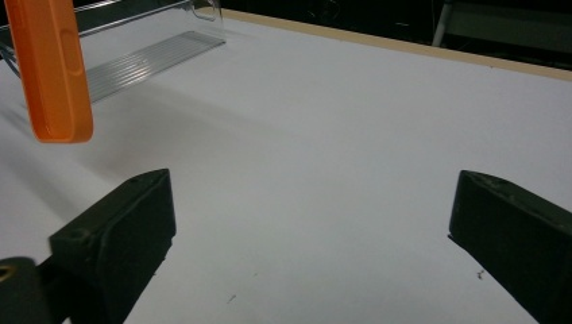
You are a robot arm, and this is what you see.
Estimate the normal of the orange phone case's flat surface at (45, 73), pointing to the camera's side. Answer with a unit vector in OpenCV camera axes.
[-0.23, 0.24, -0.94]
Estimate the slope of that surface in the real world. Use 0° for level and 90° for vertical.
62 degrees
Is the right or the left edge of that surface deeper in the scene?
Left
